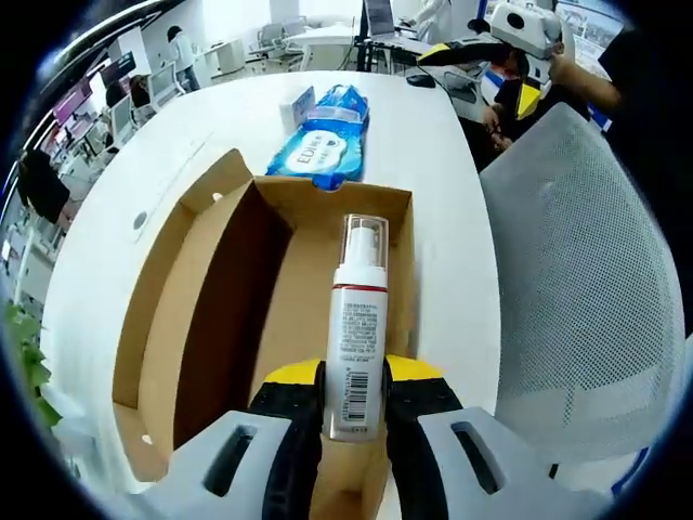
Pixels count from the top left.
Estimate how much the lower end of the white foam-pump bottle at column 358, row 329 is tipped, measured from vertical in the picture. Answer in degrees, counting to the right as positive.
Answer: -4
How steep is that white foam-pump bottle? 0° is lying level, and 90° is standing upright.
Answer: 6 deg.
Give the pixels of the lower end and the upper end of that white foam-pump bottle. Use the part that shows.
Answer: column 349, row 441 and column 365, row 215
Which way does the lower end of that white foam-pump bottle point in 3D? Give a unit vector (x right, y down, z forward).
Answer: [-0.08, 0.93, -0.35]
